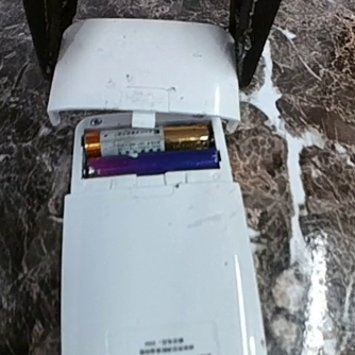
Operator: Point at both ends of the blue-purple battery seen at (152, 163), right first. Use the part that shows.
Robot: (218, 158) and (87, 170)
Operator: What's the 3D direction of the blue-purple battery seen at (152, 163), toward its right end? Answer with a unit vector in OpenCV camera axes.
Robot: x=0.99, y=-0.09, z=0.08
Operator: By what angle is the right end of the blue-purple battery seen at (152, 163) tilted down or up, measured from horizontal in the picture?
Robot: up by 6°
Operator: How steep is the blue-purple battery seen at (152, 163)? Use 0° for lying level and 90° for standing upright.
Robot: 0°
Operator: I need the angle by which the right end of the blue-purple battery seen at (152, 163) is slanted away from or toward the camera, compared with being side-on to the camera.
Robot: away from the camera by 1°
